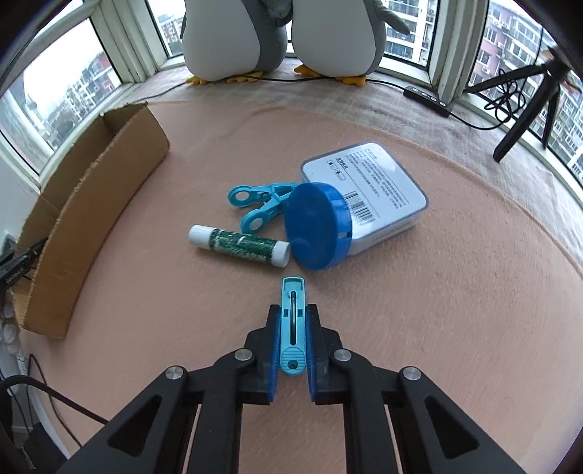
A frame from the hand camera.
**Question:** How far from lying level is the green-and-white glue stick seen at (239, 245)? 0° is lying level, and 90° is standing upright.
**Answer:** 0°

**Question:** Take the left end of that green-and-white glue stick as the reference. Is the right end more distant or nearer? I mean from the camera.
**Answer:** nearer

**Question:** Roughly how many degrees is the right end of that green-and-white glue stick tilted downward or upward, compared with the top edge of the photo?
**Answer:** 13° downward

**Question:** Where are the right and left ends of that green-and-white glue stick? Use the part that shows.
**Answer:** (290, 257) and (188, 234)

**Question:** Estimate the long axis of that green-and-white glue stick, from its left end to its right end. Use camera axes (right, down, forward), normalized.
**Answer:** (0.96, 0.20, -0.21)

